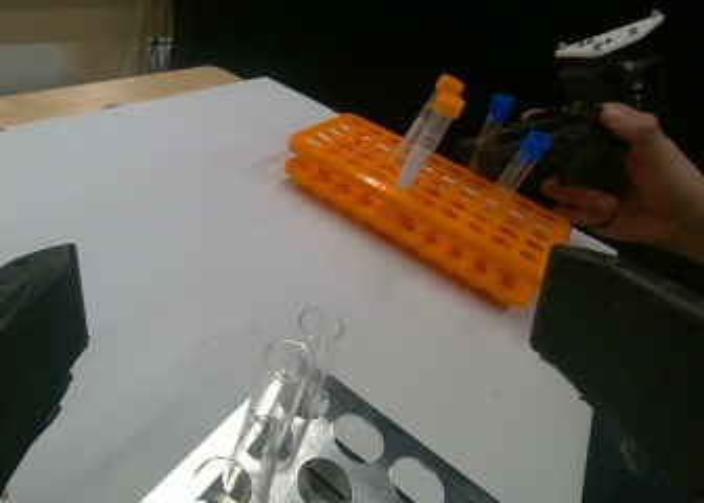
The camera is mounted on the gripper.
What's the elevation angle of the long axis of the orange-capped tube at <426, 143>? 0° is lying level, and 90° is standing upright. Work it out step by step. Ends: lower <401, 188>; upper <453, 94>
Axis, upper to lower (right, down, forward): x=-0.38, y=0.72, z=0.58
Up: x=0.34, y=-0.76, z=-0.55
Result: 86 degrees
